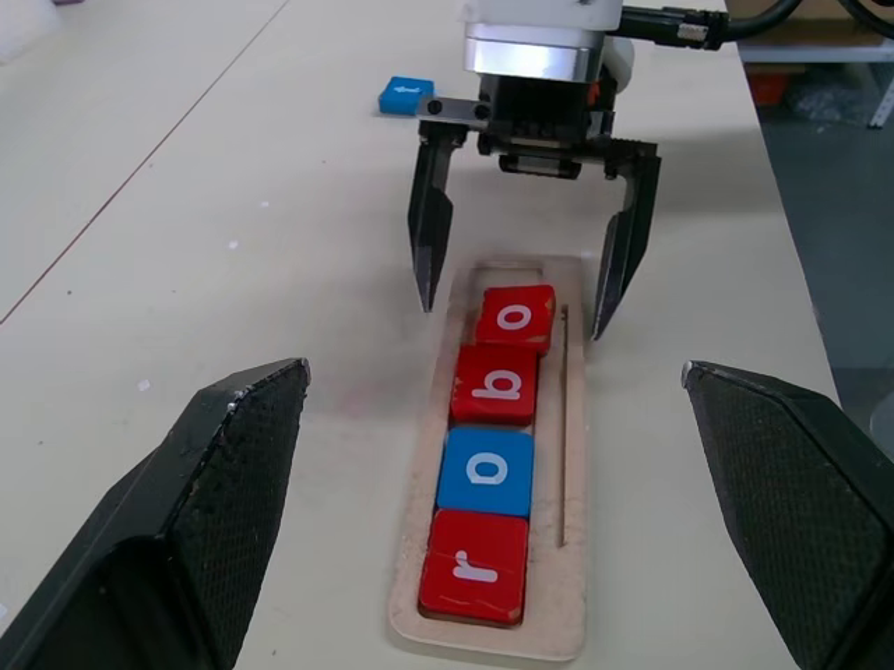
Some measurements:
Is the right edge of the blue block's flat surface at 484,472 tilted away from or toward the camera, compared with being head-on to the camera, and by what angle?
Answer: toward the camera by 3°
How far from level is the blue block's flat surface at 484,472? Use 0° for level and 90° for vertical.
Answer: 2°
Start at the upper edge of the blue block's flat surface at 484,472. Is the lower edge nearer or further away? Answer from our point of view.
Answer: nearer
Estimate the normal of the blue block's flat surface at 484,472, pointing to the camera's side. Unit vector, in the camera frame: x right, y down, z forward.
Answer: (-0.10, -0.65, -0.75)
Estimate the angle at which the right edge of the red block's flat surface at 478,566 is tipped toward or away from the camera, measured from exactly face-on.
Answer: toward the camera by 3°
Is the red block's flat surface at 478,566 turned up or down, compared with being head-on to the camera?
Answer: up
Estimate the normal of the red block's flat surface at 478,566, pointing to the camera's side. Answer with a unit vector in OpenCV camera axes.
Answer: (-0.10, -0.62, -0.78)
